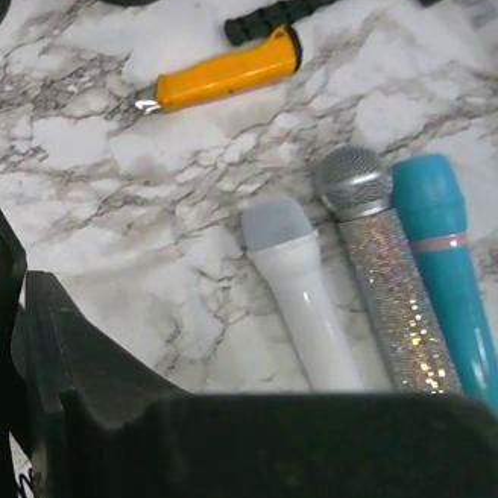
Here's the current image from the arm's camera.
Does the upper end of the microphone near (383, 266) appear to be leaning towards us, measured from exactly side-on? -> yes
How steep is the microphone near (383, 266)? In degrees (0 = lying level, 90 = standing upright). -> 6 degrees
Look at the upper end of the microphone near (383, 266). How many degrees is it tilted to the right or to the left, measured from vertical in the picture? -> 19 degrees left
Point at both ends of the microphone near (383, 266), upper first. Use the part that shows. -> (342, 147) and (428, 396)
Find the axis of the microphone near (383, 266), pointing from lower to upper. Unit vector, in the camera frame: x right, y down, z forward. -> x=-0.30, y=-0.94, z=-0.14
